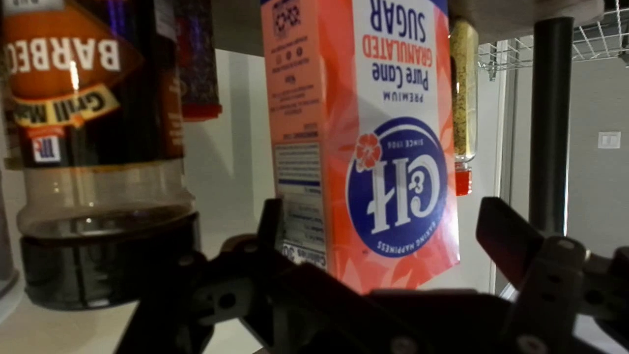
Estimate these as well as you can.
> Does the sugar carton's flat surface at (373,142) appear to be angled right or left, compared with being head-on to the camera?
right
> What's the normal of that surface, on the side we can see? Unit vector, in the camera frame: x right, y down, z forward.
x=0.62, y=0.00, z=-0.78
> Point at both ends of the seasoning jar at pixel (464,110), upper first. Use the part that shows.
(465,17) and (464,195)
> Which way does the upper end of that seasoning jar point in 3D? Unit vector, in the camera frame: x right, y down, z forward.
x=-0.07, y=-0.98, z=-0.17
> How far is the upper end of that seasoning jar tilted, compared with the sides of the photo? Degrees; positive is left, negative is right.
0
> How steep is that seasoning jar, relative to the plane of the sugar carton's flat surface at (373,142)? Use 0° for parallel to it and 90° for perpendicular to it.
5 degrees
